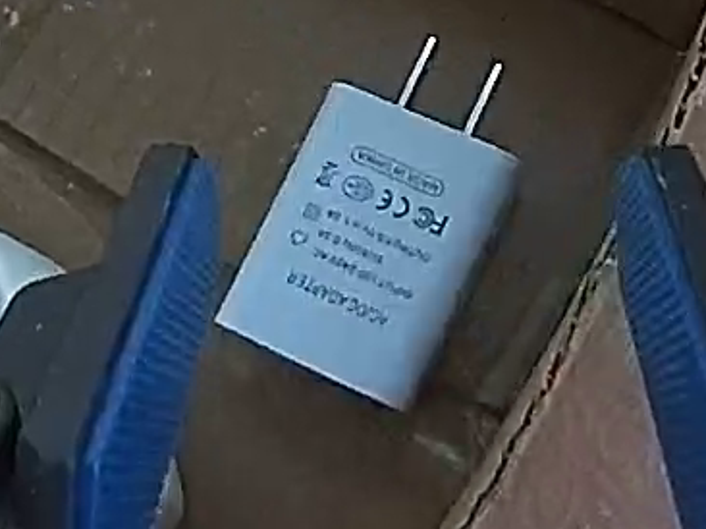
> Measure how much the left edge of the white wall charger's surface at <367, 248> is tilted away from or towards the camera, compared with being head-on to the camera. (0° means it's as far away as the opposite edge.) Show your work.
Normal (right, down, forward): (-0.14, -0.18, -0.97)
Result: 8 degrees away
